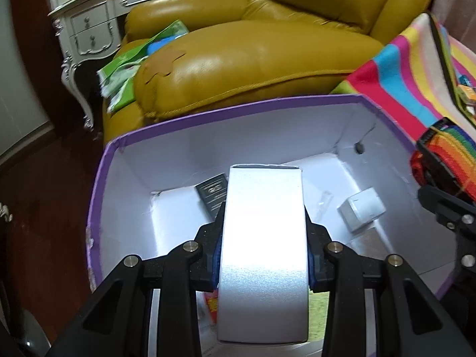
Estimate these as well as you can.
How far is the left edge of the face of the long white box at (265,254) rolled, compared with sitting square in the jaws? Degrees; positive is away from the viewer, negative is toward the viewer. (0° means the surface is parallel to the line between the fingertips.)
1

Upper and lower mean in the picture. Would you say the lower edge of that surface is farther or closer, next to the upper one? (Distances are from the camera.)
Closer.

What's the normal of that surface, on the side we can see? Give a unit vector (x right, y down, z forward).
x=-0.09, y=-0.54, z=-0.84

